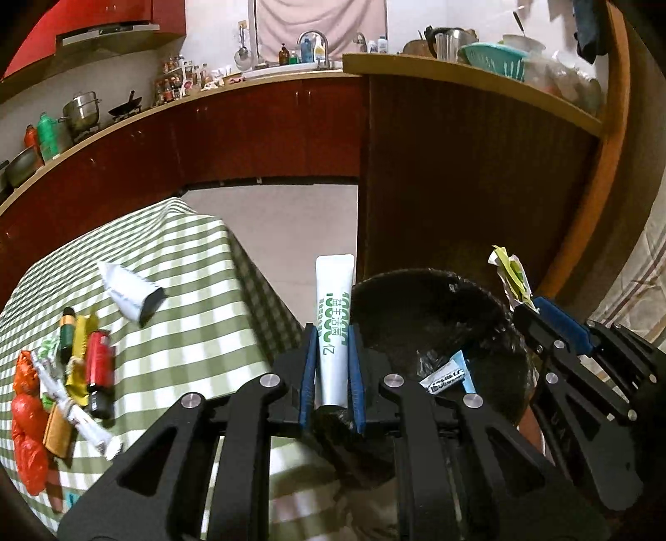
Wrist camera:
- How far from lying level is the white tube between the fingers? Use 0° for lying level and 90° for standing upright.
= 7°
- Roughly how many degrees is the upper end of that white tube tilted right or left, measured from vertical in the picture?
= 1° right
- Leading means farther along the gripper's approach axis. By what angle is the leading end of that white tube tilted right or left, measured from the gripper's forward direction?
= 1° right
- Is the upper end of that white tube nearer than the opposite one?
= no
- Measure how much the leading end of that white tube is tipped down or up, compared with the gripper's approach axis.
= 33° up
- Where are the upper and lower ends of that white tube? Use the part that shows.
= (335, 254) and (333, 407)
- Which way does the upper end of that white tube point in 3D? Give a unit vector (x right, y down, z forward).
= [0.02, -0.75, 0.66]
